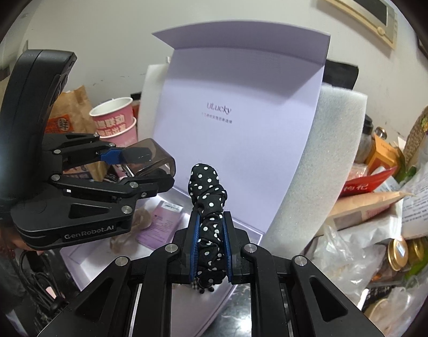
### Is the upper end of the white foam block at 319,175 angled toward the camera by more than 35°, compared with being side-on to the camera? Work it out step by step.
Ends: upper 341,86; lower 278,257
Axis, lower to upper (right, down, forward): [0.16, -0.92, -0.36]
Result: Nope

